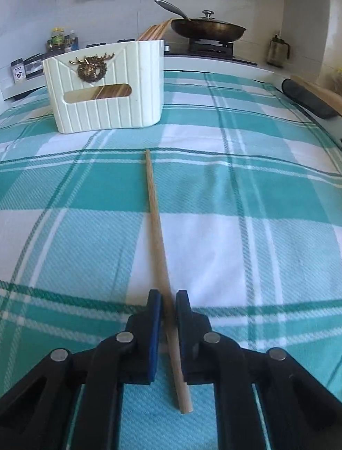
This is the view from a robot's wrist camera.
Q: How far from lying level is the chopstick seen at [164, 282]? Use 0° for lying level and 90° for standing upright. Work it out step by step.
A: Ends: upper [146, 149]; lower [183, 413]
Axis, lower to upper (right, down, forward): x=-0.14, y=-0.77, z=0.62
Up: x=0.01, y=-0.63, z=-0.78
Result: 0°
